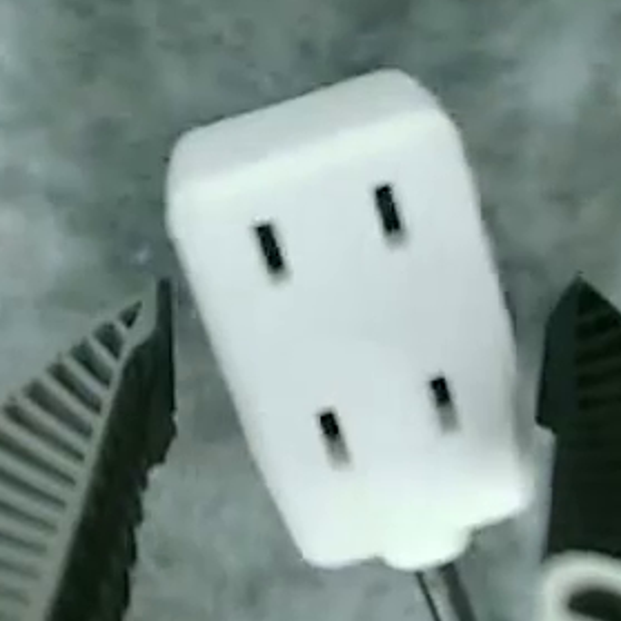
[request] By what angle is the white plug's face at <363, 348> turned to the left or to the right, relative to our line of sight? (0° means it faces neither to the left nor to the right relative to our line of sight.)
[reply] right by 10 deg
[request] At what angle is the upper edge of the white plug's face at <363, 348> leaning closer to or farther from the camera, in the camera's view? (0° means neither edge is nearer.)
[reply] closer by 30 deg
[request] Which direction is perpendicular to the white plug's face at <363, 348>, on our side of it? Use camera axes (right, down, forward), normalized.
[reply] x=0.10, y=0.46, z=-0.88
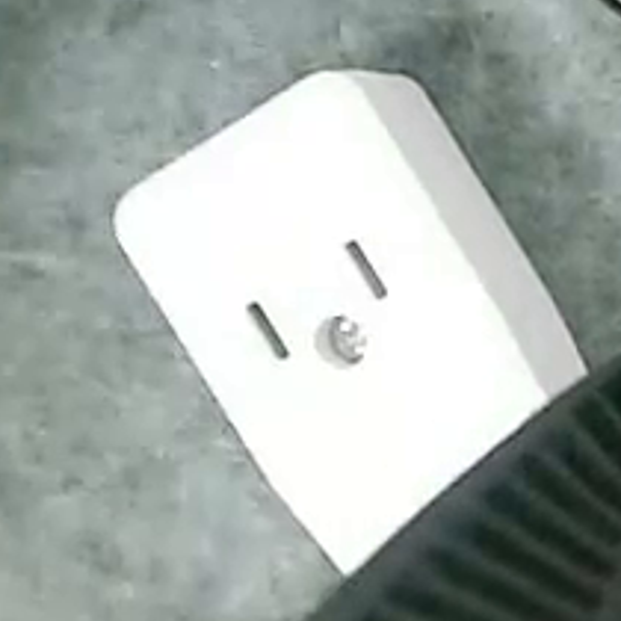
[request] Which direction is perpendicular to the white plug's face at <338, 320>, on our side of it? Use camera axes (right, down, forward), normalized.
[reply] x=-0.45, y=0.18, z=-0.88
